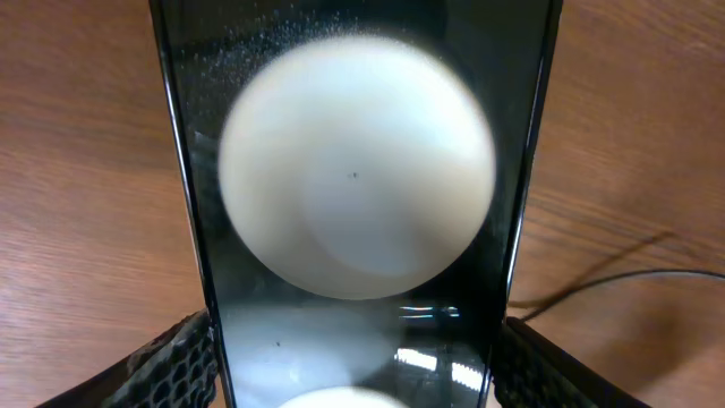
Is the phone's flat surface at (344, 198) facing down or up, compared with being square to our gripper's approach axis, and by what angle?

5 degrees up

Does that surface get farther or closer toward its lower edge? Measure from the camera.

farther

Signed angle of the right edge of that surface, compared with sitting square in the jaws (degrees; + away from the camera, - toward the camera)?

1

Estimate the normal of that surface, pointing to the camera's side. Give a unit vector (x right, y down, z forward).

[0.01, 0.36, -0.93]

